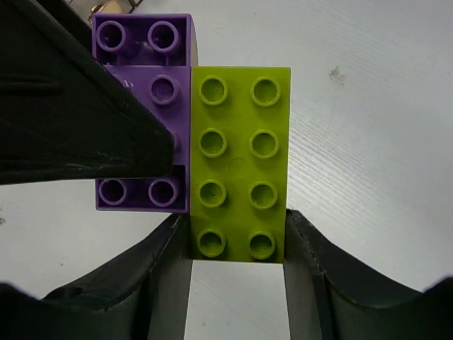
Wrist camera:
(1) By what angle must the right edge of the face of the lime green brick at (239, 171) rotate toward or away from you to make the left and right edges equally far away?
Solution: Turn it 3 degrees away from me
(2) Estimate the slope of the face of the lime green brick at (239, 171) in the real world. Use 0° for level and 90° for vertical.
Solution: 26 degrees
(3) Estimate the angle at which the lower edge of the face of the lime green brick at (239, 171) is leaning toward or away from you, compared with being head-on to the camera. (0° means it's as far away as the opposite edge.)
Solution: 7 degrees away
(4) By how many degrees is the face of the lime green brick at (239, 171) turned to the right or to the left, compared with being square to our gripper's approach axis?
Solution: 3 degrees left
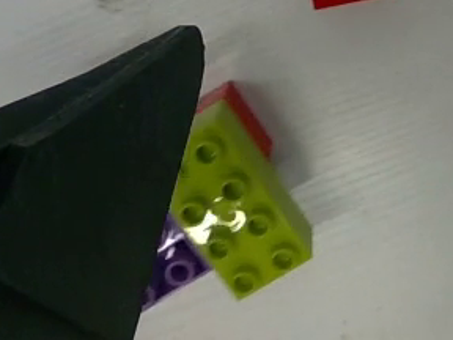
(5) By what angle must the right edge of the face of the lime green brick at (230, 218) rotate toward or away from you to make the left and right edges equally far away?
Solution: Turn it 4 degrees away from me
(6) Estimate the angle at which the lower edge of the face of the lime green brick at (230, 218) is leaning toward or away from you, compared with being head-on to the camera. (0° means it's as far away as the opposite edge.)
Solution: 31 degrees away
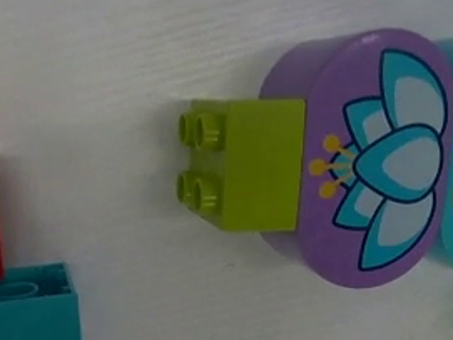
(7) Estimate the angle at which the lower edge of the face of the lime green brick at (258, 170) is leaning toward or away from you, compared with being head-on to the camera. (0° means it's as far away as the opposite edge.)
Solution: 8 degrees away
